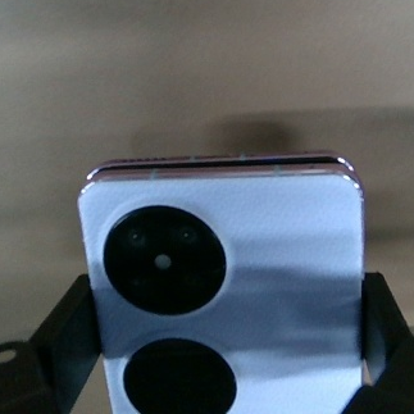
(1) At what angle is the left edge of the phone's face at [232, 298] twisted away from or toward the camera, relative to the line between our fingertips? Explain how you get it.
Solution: Normal (right, down, forward): [-0.10, 0.41, -0.91]
Line between the fingertips: [0.99, 0.00, -0.11]
Result: 0°
